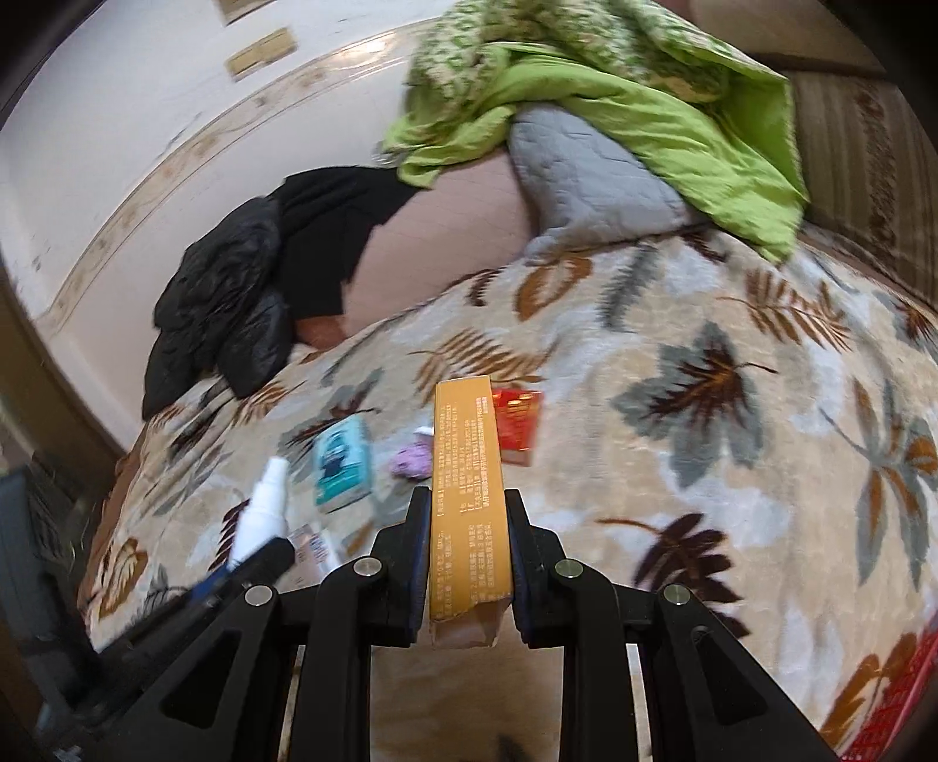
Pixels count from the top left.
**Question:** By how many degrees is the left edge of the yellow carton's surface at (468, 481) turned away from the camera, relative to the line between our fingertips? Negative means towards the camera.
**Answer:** 6

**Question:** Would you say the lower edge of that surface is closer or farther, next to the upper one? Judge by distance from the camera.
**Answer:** Closer

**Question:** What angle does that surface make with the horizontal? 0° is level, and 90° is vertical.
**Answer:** 15 degrees

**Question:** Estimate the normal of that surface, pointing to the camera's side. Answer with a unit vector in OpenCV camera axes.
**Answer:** [-0.09, -0.82, -0.57]

